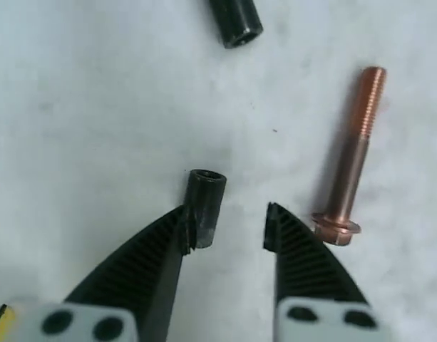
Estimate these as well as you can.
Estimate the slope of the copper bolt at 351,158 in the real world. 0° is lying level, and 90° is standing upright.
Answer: 3 degrees
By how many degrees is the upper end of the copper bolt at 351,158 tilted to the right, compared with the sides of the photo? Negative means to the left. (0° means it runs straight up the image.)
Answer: 14
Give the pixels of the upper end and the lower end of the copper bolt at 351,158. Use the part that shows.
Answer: 374,66 and 330,243
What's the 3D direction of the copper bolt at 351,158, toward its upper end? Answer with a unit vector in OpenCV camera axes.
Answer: x=0.18, y=-0.97, z=-0.13
